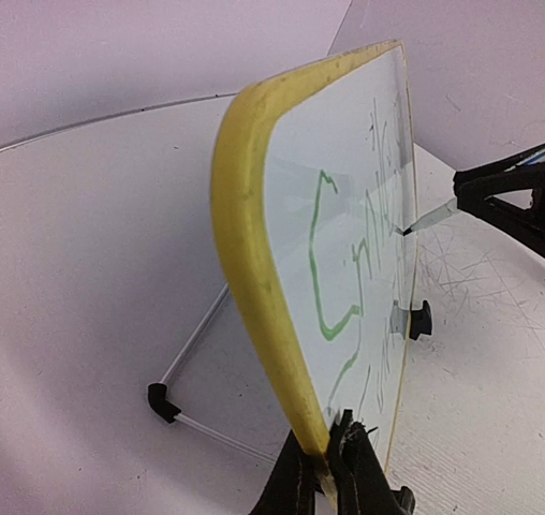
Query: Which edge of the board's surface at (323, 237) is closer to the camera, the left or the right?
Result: Left.
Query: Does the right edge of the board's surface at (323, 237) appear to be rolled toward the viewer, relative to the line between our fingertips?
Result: No.
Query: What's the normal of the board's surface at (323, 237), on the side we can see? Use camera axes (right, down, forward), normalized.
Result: x=0.90, y=0.01, z=-0.44
